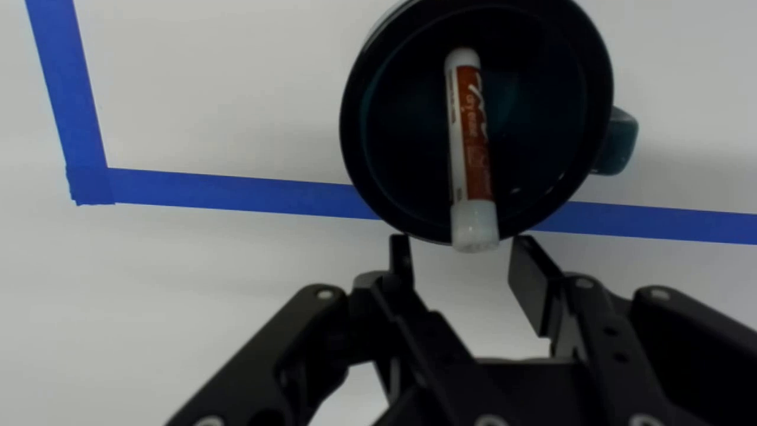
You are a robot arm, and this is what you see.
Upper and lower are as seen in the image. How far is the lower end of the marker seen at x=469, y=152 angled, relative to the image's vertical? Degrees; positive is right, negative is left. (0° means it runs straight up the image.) 5
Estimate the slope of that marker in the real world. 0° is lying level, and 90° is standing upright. 47 degrees.
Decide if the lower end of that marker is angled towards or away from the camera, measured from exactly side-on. Towards the camera.
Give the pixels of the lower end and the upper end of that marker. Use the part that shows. x=478, y=252 and x=460, y=47
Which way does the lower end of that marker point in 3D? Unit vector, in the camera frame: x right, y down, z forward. (0.01, 0.94, -0.34)
